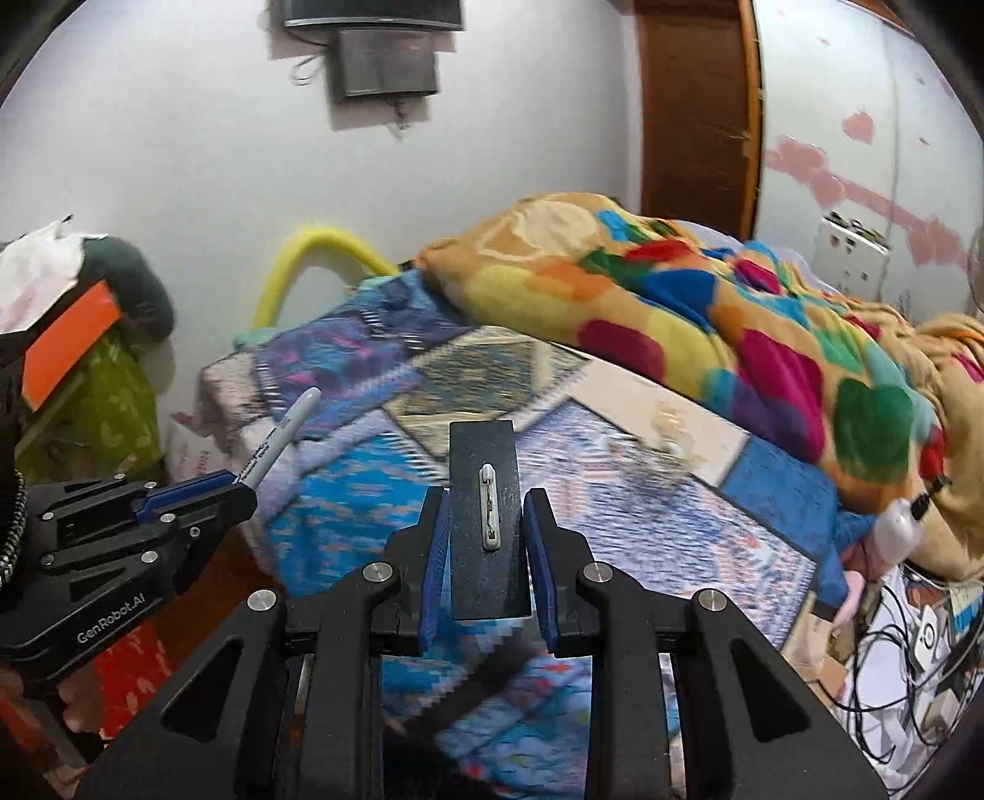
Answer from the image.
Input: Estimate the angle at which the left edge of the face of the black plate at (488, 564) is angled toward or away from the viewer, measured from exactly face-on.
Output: Away by 1 degree.
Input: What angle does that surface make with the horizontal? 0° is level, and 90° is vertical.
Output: 18 degrees.
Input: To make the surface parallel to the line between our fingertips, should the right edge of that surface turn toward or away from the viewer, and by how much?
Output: Turn it away from the viewer by 2 degrees.
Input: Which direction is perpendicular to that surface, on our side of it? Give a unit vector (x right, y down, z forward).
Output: x=-0.01, y=-0.54, z=-0.84
